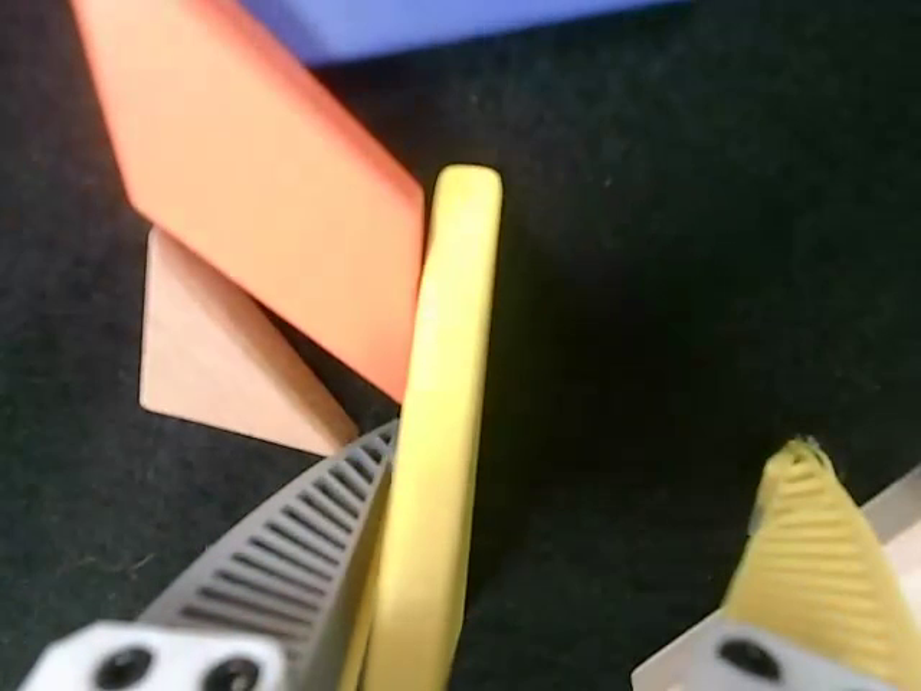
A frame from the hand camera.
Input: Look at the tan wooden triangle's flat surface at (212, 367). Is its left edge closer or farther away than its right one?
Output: farther away
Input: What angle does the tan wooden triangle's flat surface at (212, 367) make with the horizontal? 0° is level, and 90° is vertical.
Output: 4°
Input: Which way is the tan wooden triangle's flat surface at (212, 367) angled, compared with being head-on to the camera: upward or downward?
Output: down
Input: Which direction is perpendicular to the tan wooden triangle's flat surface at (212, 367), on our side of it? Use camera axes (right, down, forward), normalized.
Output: [-0.07, 0.54, -0.84]
